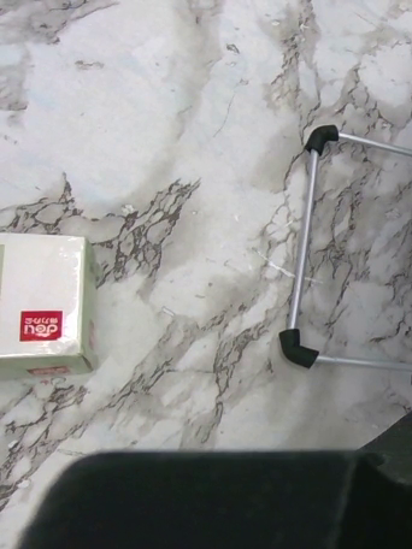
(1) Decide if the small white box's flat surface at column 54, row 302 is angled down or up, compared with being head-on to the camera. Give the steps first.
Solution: Normal (right, down, forward): [0.11, -0.35, -0.93]
Result: Up.
